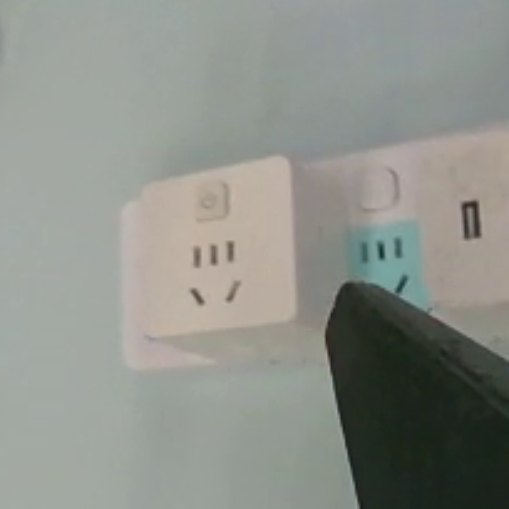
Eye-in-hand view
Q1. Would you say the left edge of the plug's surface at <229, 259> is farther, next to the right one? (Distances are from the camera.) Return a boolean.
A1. True

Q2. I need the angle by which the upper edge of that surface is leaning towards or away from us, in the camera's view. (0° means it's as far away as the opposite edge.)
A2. Away by 19 deg

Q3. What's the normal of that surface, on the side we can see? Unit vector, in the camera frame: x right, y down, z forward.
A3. x=-0.43, y=-0.30, z=-0.85

